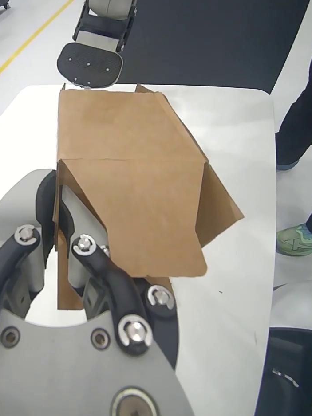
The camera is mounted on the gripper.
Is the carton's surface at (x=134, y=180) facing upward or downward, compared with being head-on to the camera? up
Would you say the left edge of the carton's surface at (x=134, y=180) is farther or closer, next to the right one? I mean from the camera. closer
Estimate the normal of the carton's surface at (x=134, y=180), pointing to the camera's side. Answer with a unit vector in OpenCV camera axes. x=0.31, y=-0.53, z=-0.79
